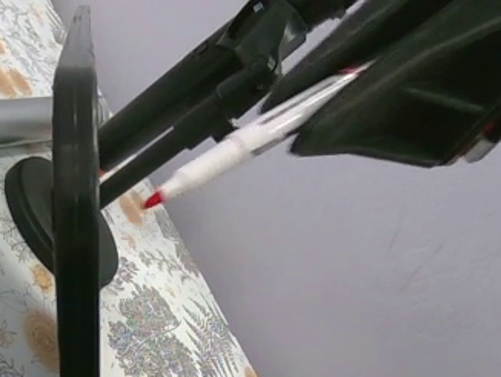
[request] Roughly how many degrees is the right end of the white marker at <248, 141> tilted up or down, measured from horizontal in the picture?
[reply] 32 deg up.
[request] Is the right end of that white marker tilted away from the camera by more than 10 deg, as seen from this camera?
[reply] Yes.
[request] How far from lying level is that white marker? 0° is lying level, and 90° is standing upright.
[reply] 51 deg.
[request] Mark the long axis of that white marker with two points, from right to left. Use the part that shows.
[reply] <368, 66> and <144, 206>
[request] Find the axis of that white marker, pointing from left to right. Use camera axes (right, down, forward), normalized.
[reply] x=0.73, y=-0.45, z=0.51
